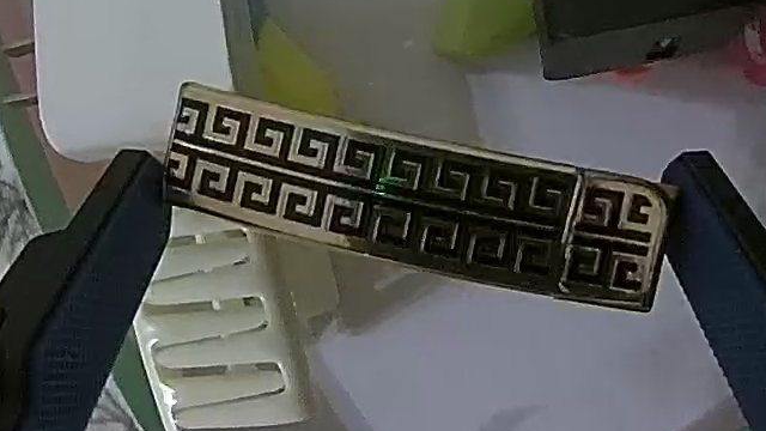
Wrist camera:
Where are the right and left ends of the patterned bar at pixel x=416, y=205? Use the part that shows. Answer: x=669, y=254 and x=166, y=137
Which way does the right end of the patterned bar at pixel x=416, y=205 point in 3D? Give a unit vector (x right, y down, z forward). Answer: x=0.96, y=0.24, z=-0.12
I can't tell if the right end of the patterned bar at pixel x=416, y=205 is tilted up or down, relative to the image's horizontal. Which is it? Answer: Down
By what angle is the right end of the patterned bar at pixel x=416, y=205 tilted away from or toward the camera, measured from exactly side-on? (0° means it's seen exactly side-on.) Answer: 5 degrees toward
